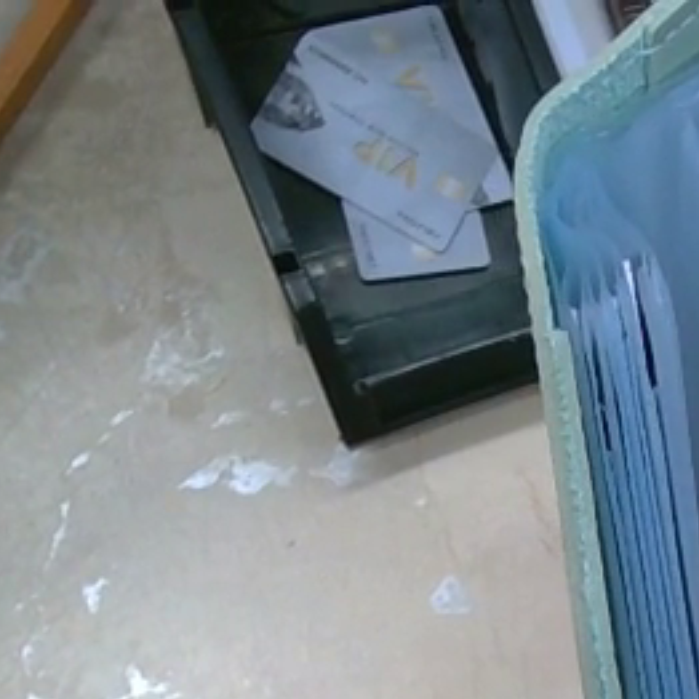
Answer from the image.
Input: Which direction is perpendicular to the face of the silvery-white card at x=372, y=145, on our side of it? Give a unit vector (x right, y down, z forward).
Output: (-0.04, -0.28, -0.96)
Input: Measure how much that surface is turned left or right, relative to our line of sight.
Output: 0 degrees
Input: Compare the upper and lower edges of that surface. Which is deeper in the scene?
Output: The upper edge
